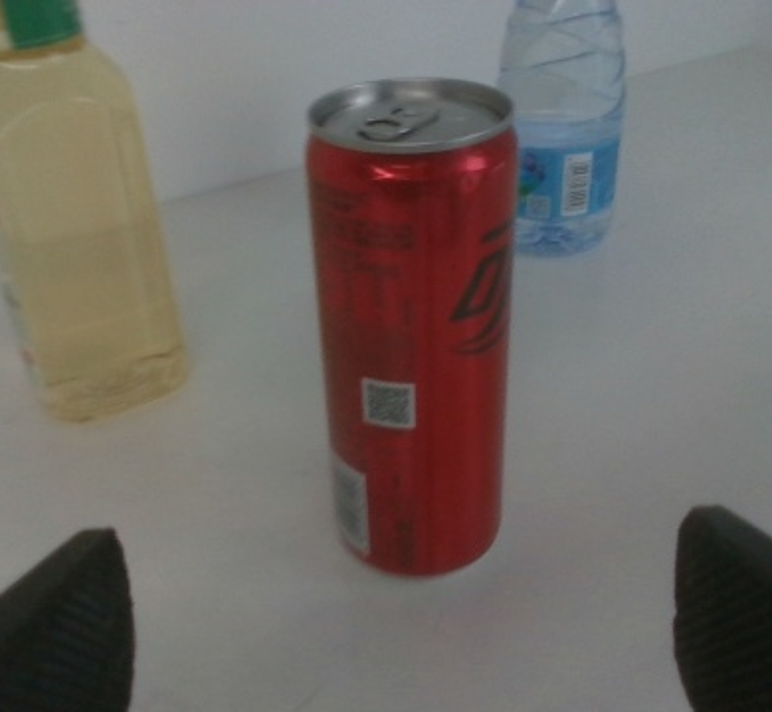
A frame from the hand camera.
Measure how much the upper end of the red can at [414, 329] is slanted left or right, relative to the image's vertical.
Left by 1 degree.
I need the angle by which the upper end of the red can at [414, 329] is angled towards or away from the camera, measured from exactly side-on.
Towards the camera by 38 degrees.
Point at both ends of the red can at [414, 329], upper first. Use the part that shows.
[411, 79] and [417, 574]
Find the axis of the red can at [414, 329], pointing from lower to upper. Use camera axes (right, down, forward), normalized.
(-0.03, -0.80, -0.60)
